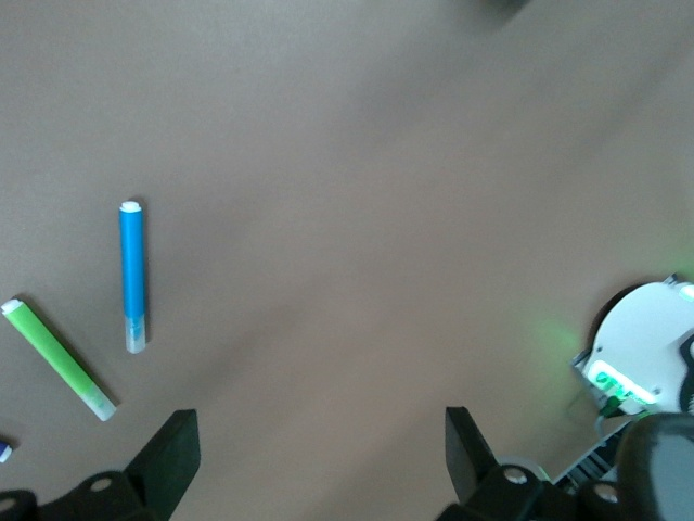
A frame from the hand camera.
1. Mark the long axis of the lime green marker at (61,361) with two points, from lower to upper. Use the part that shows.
(110,416) and (8,301)
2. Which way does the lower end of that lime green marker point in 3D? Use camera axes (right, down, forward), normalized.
(0.31, 0.83, 0.47)
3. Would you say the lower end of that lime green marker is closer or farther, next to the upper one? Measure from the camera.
farther
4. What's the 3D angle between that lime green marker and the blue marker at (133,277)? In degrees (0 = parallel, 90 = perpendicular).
28°
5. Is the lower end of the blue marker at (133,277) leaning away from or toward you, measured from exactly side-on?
away
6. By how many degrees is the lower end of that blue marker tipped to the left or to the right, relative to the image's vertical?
2° right
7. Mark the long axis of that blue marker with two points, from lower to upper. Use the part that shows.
(135,353) and (131,201)
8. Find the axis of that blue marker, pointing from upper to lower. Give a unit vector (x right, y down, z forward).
(-0.15, 0.92, 0.35)
